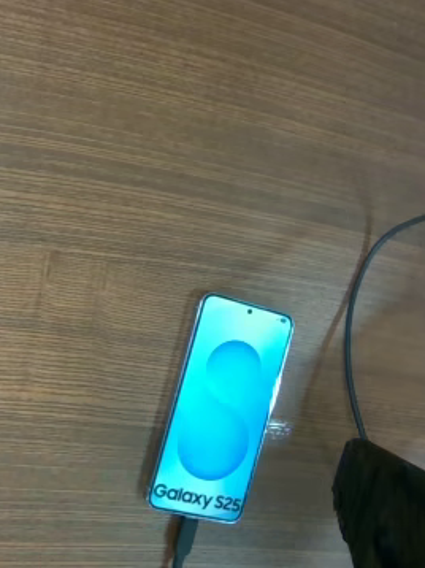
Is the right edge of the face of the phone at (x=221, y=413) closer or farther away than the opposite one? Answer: Farther away
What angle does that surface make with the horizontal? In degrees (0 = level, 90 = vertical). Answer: 2 degrees
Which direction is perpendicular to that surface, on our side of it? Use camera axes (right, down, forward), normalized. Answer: (0.42, 0.03, -0.91)
